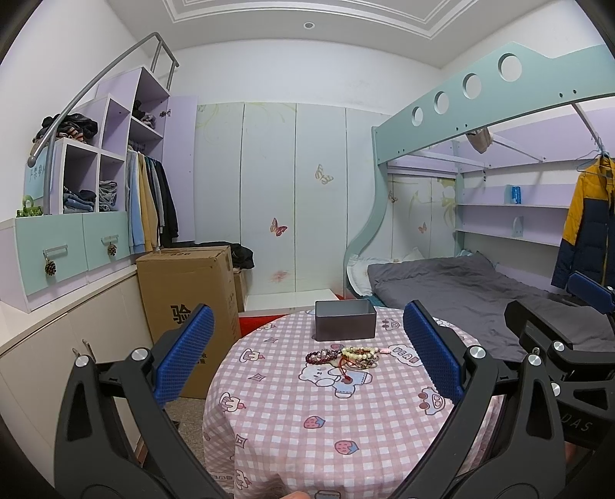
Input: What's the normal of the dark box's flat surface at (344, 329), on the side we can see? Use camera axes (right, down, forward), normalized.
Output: x=-0.03, y=0.15, z=-0.99
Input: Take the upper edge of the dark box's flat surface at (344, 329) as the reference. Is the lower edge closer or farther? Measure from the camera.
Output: farther
